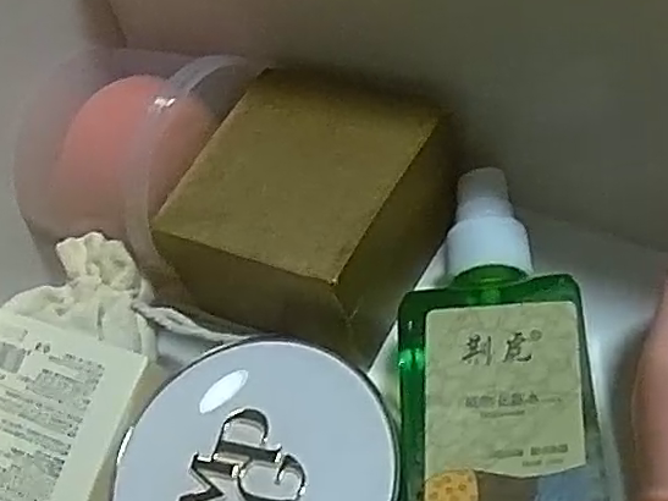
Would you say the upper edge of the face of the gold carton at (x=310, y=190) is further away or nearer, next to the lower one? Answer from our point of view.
Further away.
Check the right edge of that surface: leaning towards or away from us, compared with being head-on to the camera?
Towards.
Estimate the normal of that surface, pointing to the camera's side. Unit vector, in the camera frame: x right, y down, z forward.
[-0.22, -0.54, -0.81]
